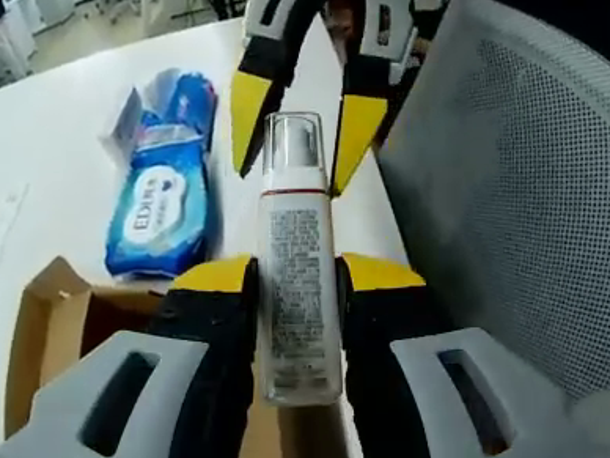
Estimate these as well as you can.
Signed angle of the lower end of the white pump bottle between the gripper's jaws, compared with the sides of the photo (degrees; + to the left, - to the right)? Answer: -3
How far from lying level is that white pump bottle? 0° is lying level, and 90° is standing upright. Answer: 11 degrees.
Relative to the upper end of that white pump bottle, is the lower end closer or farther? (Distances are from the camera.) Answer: Closer.
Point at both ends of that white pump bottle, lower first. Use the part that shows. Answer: x=306, y=406 and x=290, y=112
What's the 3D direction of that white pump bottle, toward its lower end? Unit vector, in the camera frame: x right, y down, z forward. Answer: x=0.06, y=0.95, z=-0.32
